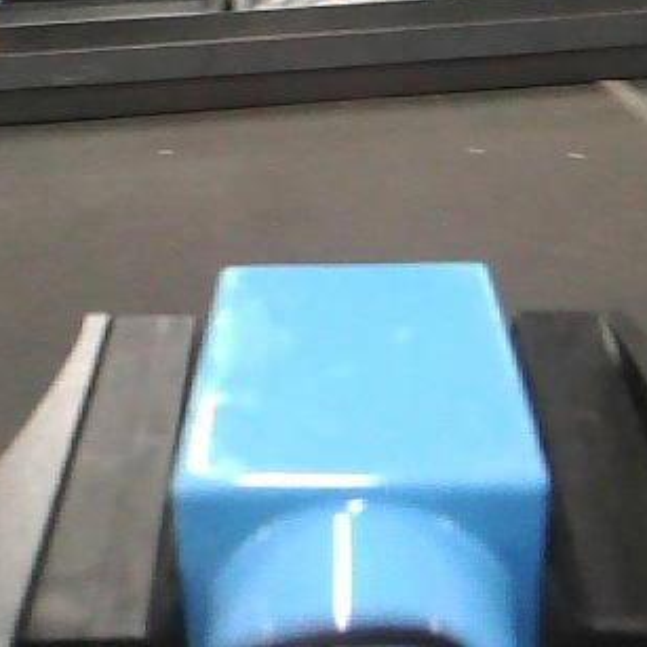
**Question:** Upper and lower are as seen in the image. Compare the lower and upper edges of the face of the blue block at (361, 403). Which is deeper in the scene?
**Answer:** upper

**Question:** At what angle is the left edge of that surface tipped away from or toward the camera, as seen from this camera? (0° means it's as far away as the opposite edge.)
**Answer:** 4° toward

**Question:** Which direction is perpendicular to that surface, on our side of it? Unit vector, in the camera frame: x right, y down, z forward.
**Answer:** x=0.02, y=-0.83, z=-0.56

